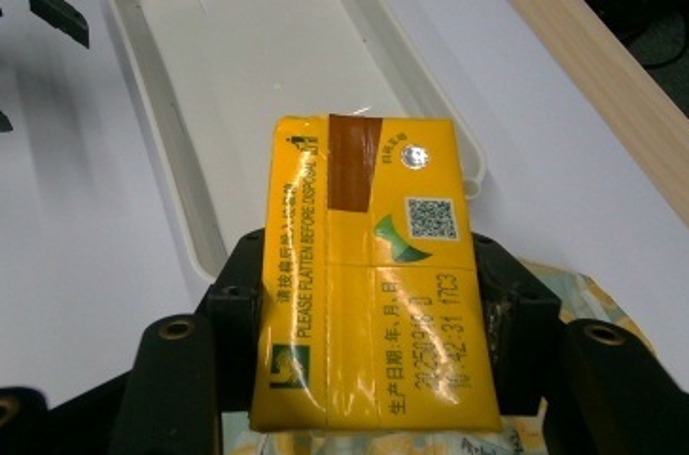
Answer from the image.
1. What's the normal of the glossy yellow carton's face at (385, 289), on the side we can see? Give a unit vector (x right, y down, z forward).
[0.05, -0.41, -0.91]
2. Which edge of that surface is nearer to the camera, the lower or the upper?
Lower.
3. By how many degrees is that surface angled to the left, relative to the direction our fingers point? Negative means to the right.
1
